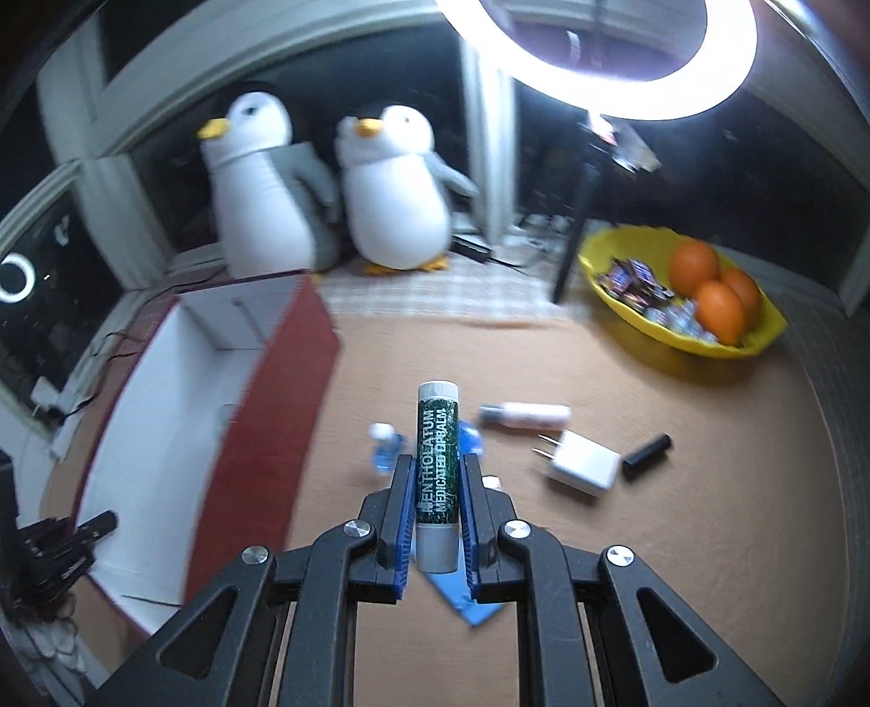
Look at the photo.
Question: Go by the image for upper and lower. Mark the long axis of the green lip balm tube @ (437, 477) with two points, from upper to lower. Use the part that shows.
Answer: (438, 381) and (436, 573)

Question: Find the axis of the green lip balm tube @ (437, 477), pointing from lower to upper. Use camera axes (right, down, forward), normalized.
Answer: (0.01, -0.89, 0.45)

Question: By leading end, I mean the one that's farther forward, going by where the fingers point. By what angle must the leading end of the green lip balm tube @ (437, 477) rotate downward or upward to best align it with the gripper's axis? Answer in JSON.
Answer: {"turn": "down", "degrees": 52}

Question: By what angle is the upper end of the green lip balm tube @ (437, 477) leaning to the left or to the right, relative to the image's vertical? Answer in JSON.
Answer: {"direction": "right", "degrees": 1}

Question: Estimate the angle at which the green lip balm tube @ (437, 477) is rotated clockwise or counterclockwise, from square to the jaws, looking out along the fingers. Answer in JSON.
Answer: {"direction": "CW", "degrees": 1}

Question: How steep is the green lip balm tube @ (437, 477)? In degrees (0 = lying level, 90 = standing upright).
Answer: 12 degrees

